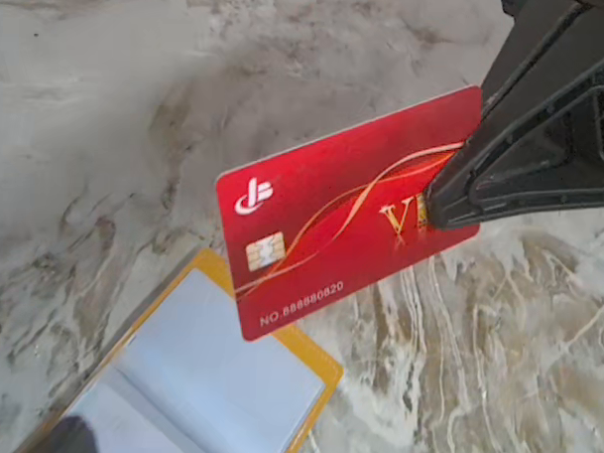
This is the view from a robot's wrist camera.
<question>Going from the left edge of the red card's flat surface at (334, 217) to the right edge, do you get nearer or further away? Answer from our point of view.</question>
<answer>further away</answer>
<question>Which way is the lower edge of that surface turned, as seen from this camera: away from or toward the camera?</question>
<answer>away from the camera</answer>
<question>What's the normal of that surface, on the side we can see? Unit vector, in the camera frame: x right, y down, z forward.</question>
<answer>x=0.42, y=0.47, z=-0.78</answer>
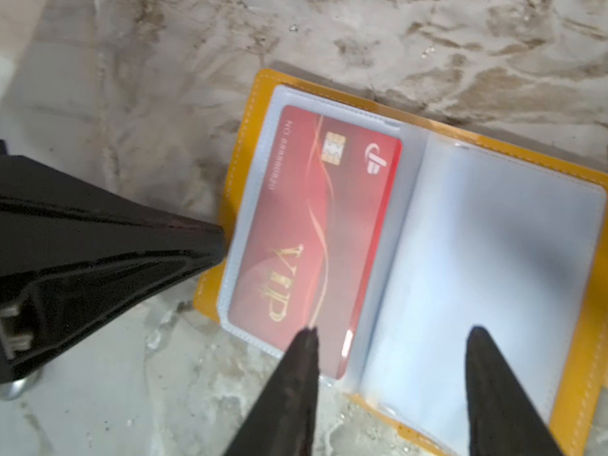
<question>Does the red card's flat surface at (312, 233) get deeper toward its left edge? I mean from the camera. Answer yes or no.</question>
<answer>yes</answer>
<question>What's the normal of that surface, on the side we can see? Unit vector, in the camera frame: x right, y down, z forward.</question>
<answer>x=-0.48, y=0.10, z=-0.87</answer>
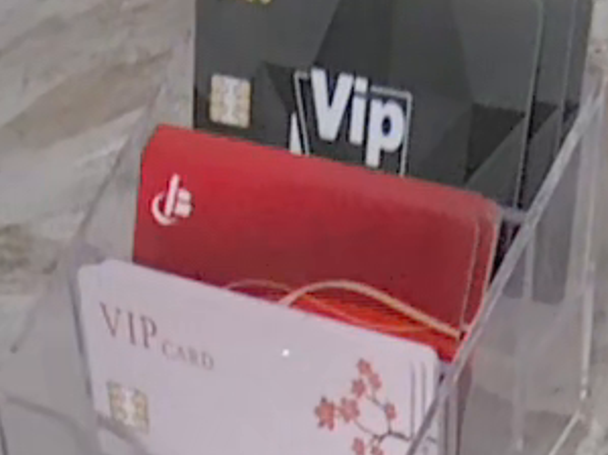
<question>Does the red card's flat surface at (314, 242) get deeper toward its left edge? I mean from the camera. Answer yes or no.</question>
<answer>yes</answer>
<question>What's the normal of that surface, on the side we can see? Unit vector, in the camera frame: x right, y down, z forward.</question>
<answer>x=-0.53, y=-0.16, z=-0.83</answer>
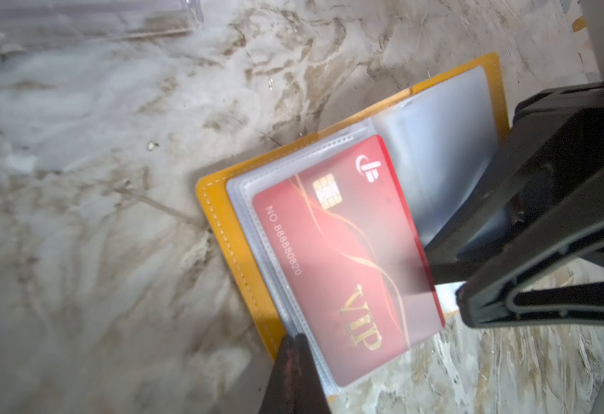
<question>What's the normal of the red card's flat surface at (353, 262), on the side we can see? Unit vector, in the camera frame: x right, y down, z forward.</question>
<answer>x=0.17, y=0.05, z=-0.98</answer>
